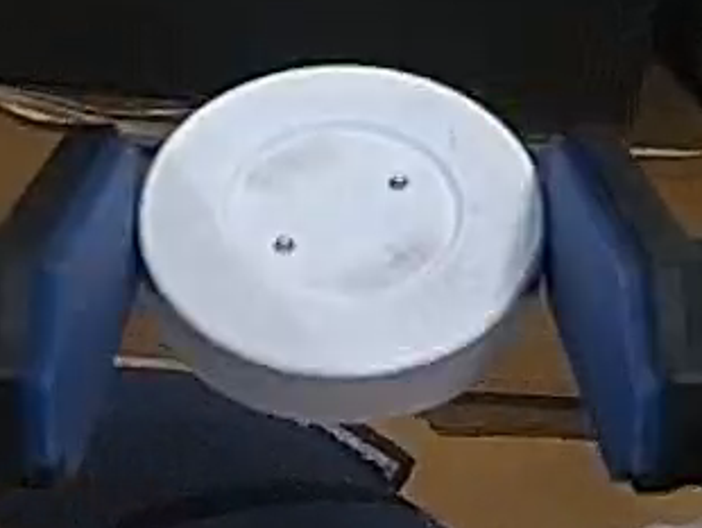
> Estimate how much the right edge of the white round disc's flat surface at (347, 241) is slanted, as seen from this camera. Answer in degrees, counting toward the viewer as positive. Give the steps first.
Normal (right, down, forward): [0.01, -0.50, -0.86]
Result: -1
